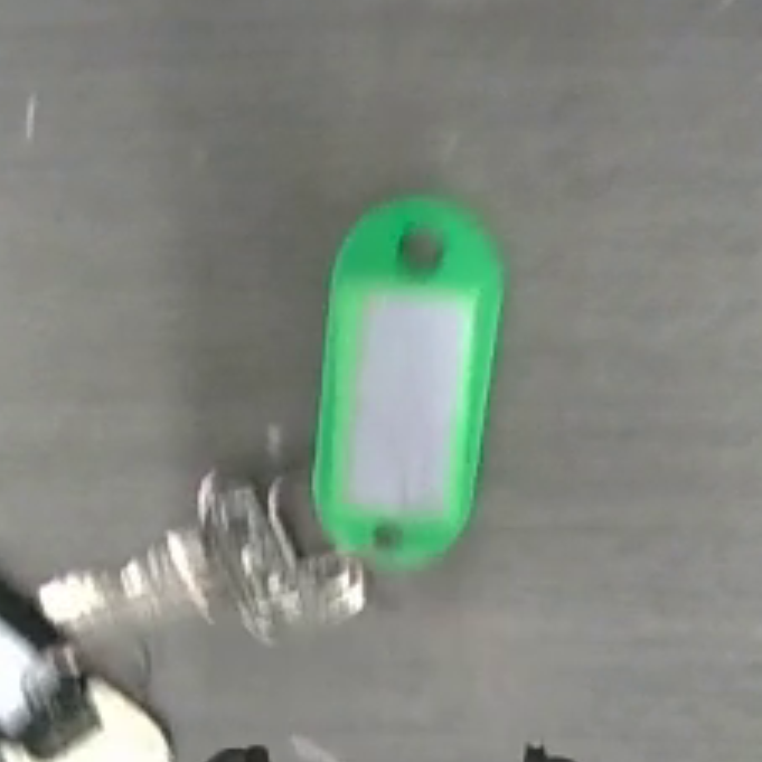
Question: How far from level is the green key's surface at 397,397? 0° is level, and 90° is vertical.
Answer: 5 degrees.

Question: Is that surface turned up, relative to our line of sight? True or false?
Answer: False.

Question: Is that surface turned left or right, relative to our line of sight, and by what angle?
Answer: 9 degrees left.

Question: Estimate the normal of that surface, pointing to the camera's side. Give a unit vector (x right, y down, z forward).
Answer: (-0.16, 0.23, -0.96)

